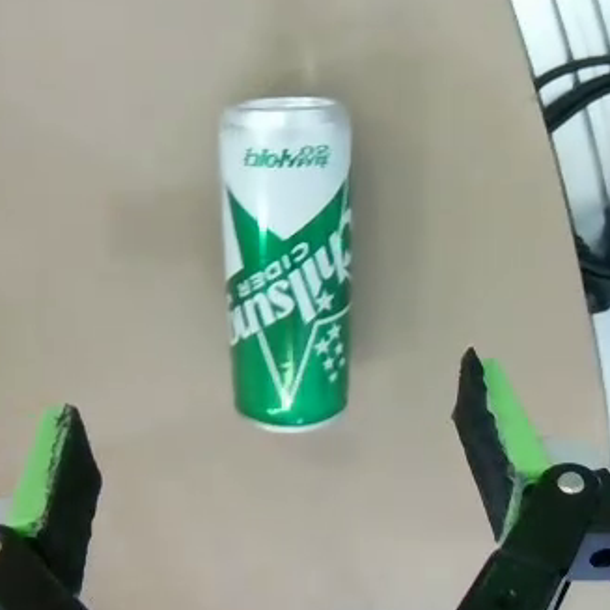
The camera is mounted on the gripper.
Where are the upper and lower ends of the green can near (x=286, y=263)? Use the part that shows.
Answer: (x=275, y=97) and (x=295, y=430)
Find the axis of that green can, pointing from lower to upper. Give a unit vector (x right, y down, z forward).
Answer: x=-0.05, y=-0.93, z=-0.37
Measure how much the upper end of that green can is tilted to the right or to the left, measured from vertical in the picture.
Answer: 3 degrees to the left
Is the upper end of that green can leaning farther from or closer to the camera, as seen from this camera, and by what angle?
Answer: 19 degrees closer to the camera
